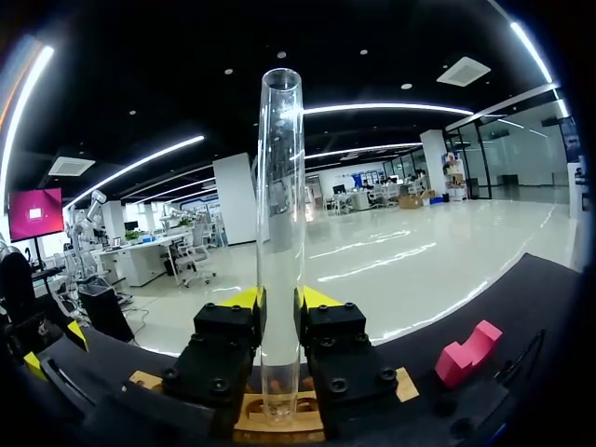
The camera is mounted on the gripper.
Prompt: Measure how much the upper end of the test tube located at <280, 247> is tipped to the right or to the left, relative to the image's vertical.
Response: 0°

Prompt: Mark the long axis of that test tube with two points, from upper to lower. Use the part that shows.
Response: <283, 68> and <280, 423>

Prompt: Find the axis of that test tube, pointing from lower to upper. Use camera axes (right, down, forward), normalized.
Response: x=0.01, y=-1.00, z=0.03

